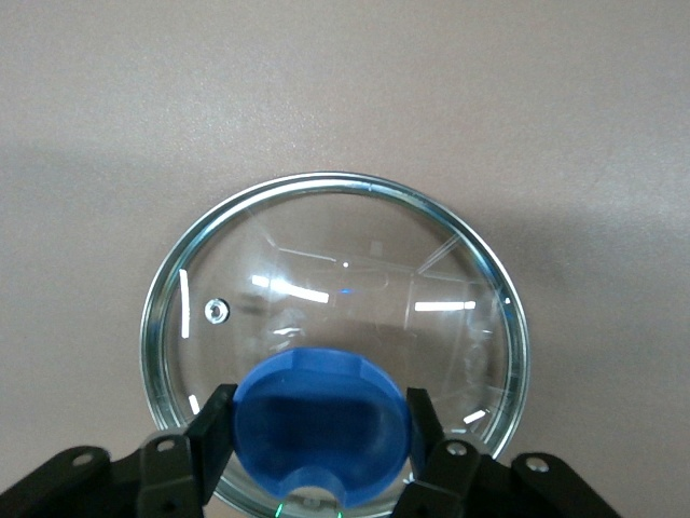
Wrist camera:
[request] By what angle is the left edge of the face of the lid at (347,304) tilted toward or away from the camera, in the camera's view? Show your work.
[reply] Normal (right, down, forward): x=-0.08, y=0.16, z=-0.98
Result: 4° away
